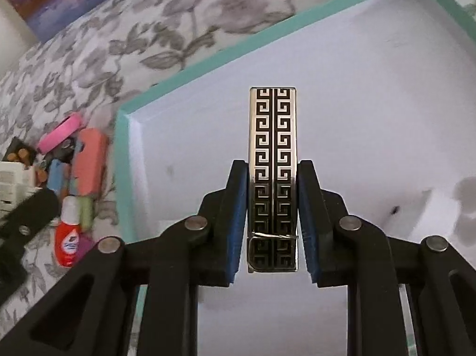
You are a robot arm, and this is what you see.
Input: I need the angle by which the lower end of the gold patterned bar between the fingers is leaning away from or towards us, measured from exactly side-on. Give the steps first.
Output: Ends: lower (270, 272); upper (272, 87)
Axis, upper to lower (right, down, forward): x=-0.04, y=1.00, z=-0.08
Result: Towards us by 5 degrees
